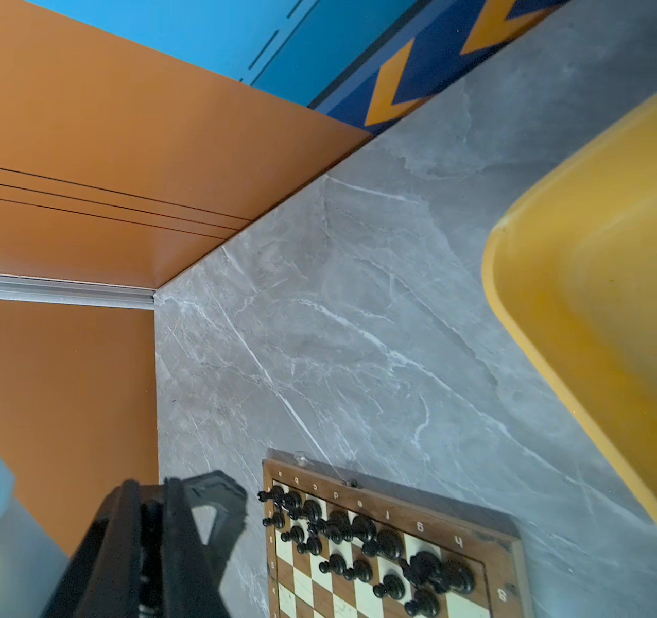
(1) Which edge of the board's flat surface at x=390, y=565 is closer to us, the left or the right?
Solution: right
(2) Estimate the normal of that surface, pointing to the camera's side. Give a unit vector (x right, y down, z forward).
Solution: [-0.66, -0.07, -0.75]
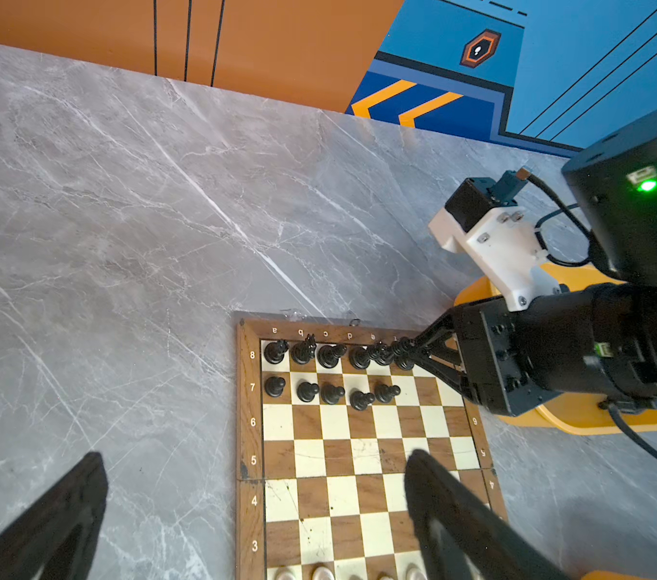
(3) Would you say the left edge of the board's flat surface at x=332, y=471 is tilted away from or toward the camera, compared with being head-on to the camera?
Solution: toward
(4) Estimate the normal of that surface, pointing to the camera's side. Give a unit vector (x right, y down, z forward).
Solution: [0.44, -0.40, -0.80]
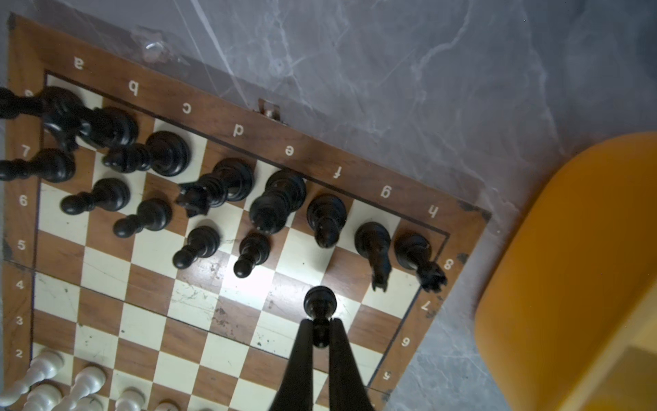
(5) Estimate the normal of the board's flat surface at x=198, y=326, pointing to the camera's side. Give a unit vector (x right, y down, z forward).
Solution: [0.00, 0.28, -0.96]
